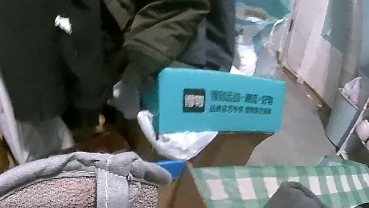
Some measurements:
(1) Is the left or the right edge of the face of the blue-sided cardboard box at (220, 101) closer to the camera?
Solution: Left.
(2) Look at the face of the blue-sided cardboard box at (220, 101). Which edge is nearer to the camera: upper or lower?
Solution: Upper.
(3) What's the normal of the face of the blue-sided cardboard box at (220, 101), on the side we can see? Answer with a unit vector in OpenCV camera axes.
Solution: [0.43, 0.25, -0.87]
